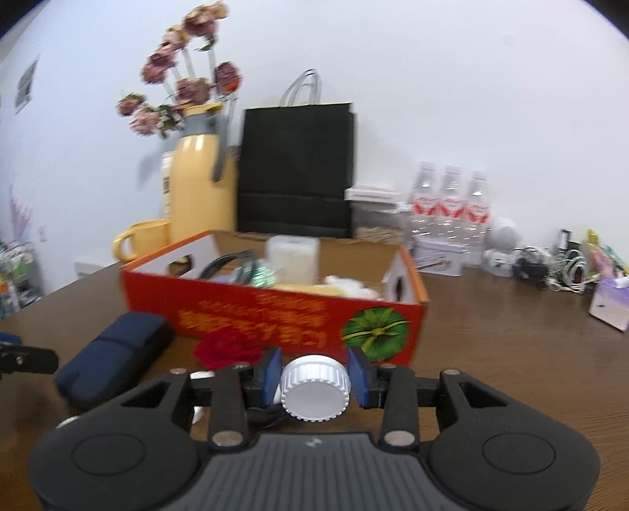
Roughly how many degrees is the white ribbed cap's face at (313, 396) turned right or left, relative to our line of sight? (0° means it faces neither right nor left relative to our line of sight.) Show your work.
Normal (right, down, forward): x=-0.02, y=0.19, z=-0.98
Result: 1° left
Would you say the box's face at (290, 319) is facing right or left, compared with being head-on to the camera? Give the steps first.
Normal (right, down, forward): x=-0.18, y=0.29, z=-0.94
Result: left
